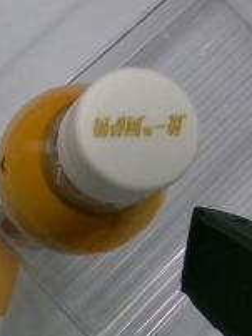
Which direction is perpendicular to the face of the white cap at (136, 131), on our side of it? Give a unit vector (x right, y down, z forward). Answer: [0.36, -0.16, -0.92]
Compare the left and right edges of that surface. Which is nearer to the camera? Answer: left
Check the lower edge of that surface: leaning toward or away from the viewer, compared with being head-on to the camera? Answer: toward
